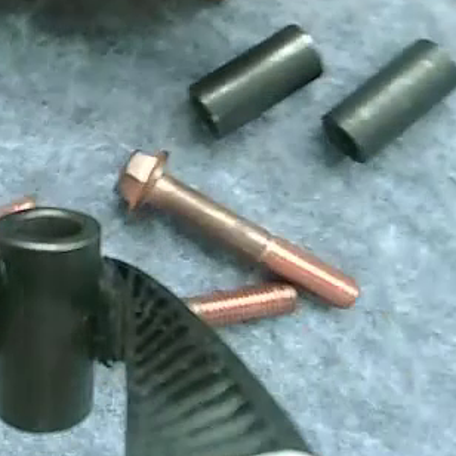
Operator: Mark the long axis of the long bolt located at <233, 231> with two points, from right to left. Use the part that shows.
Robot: <356, 299> and <123, 169>
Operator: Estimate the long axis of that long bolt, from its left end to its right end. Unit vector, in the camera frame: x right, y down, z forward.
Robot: [0.85, 0.47, 0.24]
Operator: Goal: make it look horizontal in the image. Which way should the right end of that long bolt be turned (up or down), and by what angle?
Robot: Turn it 29° up.
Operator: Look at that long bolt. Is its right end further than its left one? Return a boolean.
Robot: True
